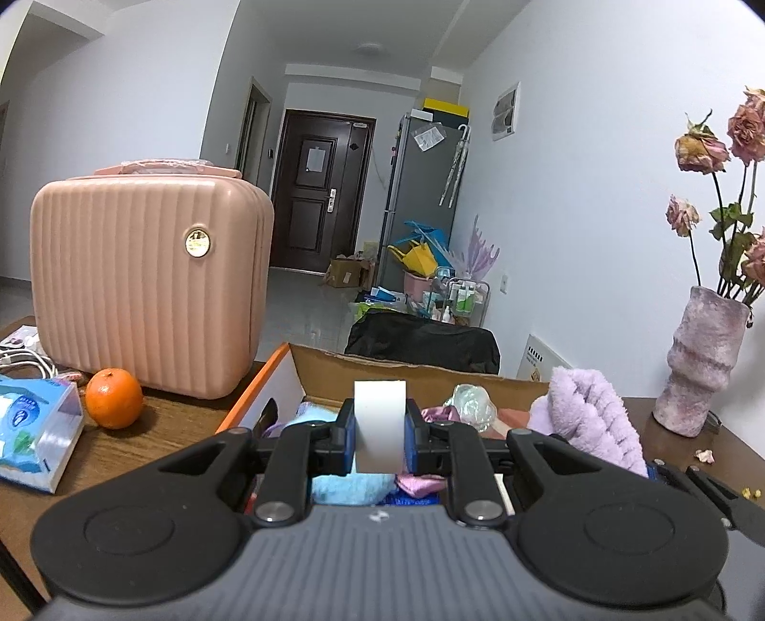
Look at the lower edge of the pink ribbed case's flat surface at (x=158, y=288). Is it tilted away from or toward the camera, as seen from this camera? Away from the camera.
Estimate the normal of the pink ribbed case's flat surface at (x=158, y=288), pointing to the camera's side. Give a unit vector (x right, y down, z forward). x=0.11, y=0.29, z=-0.95
